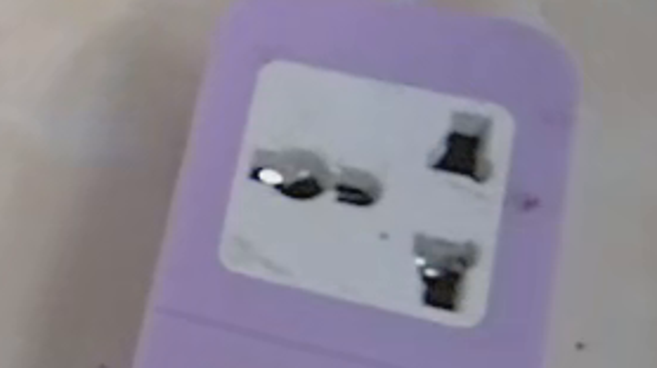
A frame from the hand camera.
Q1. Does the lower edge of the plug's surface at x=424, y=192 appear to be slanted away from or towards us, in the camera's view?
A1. towards us

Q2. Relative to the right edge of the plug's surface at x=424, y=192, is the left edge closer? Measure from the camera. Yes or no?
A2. yes

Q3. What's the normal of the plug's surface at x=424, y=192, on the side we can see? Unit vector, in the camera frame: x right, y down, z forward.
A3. [0.17, -0.49, -0.85]

